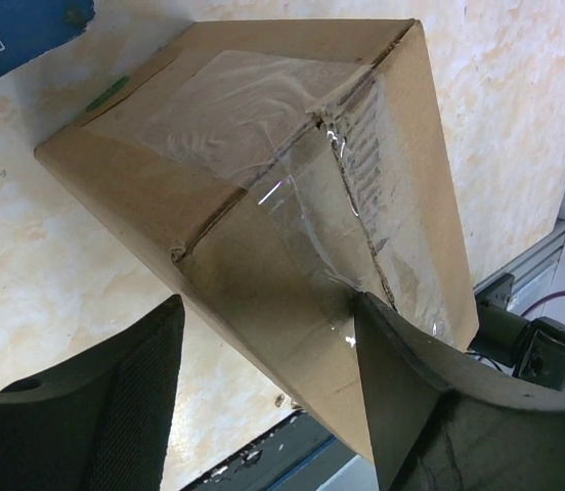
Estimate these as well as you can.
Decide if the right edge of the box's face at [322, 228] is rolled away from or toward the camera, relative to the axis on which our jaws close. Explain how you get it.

Normal (right, down, forward): (0.64, 0.33, -0.70)
Line between the fingertips: (1.00, 0.00, 0.03)
Result: away

